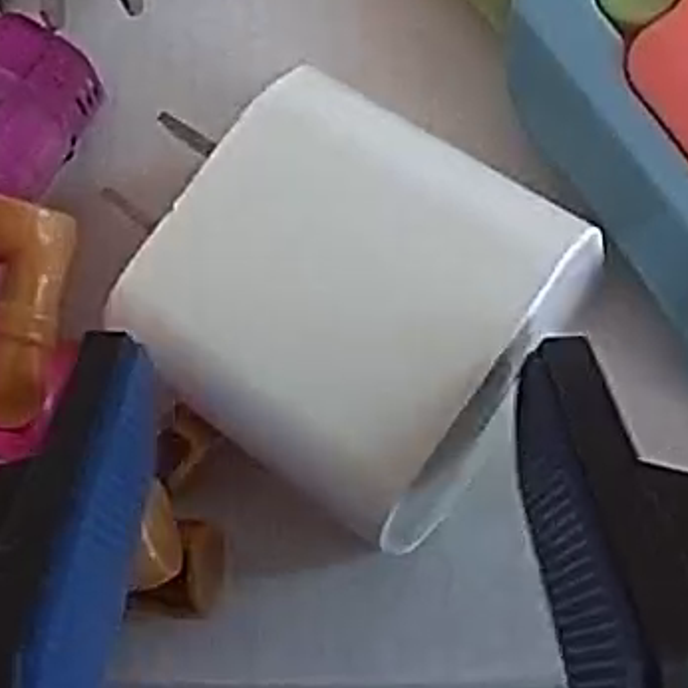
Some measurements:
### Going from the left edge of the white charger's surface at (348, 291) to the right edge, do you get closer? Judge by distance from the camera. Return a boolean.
True

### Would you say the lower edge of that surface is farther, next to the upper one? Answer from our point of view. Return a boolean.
False

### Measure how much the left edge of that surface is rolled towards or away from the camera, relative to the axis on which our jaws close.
Away by 12°

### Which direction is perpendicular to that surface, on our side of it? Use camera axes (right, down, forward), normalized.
[-0.19, -0.24, -0.95]

